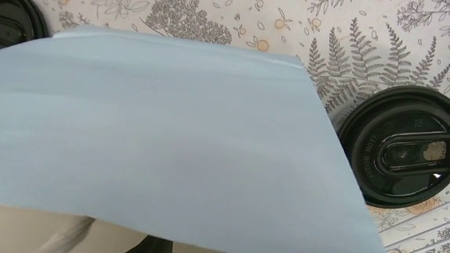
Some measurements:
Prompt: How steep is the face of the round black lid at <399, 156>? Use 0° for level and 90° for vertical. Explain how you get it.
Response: Normal (right, down, forward): (-0.08, 0.12, -0.99)
Up: (-0.12, 0.12, -0.99)
Result: 2°.

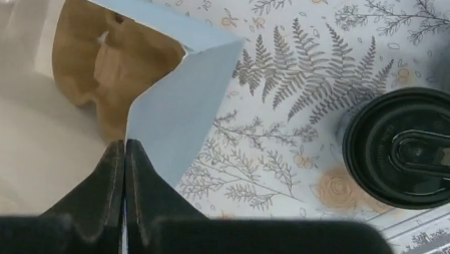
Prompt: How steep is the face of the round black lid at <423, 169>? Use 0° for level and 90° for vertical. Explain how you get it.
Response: Normal (right, down, forward): (-0.02, 0.15, -0.99)
Up: (-0.04, 0.12, -0.99)
Result: 2°.

